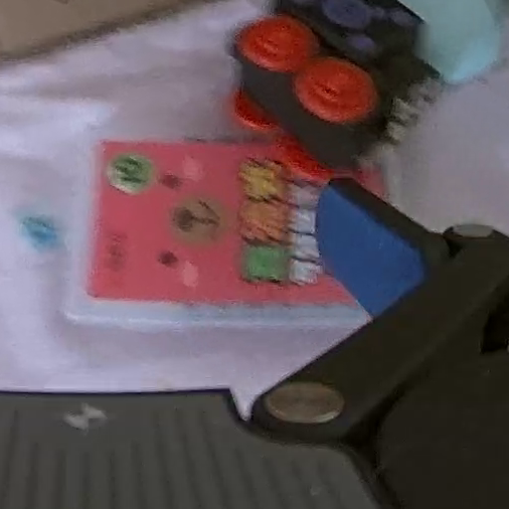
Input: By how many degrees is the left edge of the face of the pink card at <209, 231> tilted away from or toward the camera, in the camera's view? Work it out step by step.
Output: Normal (right, down, forward): (0.12, -0.28, -0.95)
Result: Toward the camera by 4°.
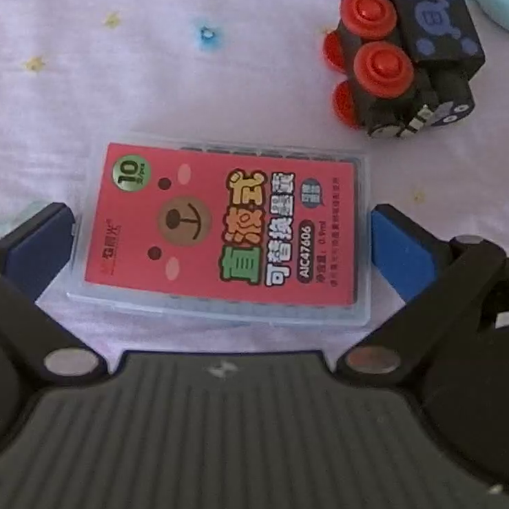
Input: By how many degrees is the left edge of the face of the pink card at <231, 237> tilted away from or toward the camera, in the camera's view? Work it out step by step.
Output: Normal (right, down, forward): (0.09, -0.12, -0.99)
Result: Toward the camera by 3°.
